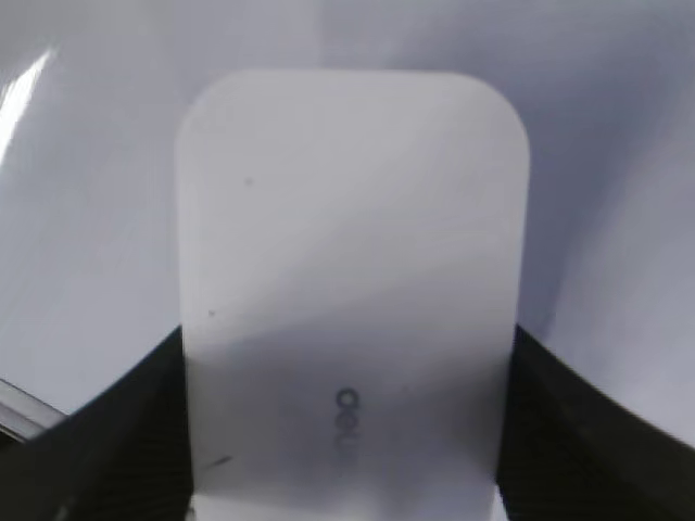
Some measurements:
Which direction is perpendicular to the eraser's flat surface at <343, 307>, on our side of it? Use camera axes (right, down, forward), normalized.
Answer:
[0.00, 0.19, -0.98]
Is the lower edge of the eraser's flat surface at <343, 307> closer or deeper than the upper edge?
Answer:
deeper
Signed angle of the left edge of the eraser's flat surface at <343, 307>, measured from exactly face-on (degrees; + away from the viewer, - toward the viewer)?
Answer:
0
